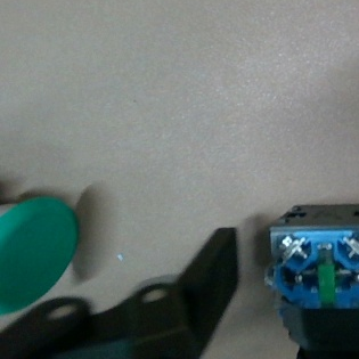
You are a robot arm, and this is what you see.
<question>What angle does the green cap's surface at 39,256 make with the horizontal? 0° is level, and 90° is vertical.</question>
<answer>84°.</answer>
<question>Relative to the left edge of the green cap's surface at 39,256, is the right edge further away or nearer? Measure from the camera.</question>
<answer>Further away.</answer>
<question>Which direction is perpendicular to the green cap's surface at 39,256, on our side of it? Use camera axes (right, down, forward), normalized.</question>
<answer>x=0.80, y=-0.10, z=-0.60</answer>
